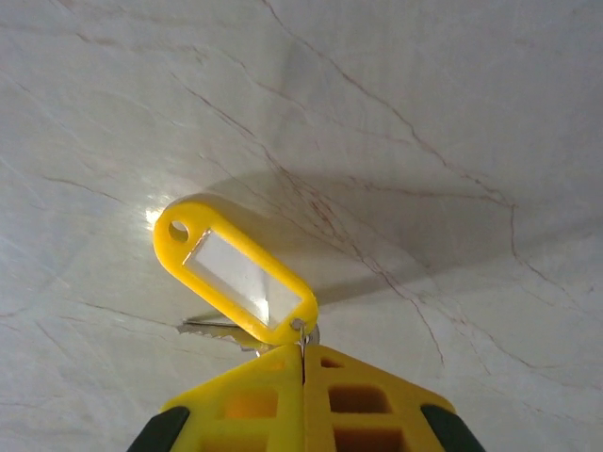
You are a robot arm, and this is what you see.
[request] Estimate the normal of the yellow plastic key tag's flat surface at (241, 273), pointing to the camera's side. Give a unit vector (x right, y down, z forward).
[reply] [-0.03, 0.46, -0.89]
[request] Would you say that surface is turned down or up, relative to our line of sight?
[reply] down
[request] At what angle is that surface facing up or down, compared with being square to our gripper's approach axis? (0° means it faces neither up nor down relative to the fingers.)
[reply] 1 degree down
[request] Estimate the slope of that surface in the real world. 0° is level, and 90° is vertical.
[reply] 2 degrees
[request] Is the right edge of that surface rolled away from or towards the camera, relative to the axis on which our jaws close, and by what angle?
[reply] 2 degrees towards
